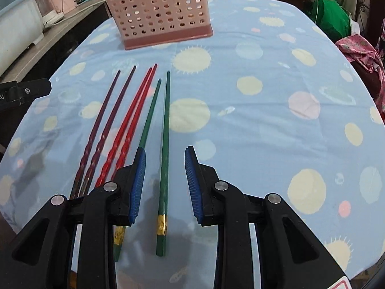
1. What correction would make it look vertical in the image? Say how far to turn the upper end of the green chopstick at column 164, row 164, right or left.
turn it 2 degrees left
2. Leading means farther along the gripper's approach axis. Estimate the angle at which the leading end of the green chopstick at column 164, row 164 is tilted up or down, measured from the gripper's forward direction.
35 degrees up
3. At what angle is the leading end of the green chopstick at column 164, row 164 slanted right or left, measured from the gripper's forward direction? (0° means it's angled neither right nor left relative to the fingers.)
3 degrees right
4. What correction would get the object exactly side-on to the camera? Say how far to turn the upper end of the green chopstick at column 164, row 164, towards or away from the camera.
turn it 31 degrees towards the camera
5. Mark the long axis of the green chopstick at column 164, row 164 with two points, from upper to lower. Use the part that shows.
column 168, row 71 and column 160, row 256
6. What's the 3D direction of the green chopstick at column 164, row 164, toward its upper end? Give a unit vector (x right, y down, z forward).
x=-0.05, y=-0.87, z=0.49
